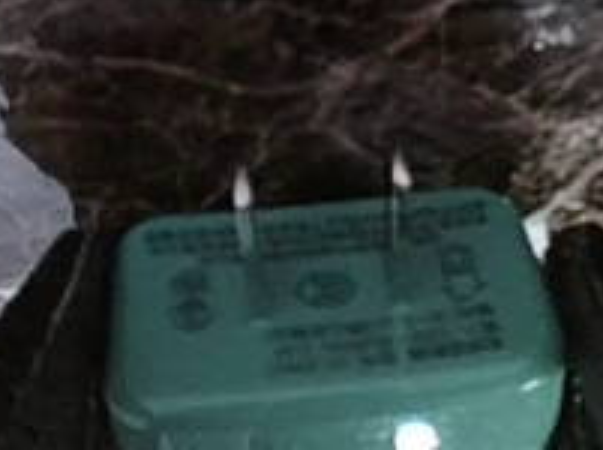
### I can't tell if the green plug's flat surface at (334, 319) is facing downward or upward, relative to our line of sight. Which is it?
Upward

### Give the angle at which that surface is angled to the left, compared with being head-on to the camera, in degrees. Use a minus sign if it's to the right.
3

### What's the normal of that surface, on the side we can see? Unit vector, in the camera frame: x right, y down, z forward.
(-0.06, -0.58, -0.81)

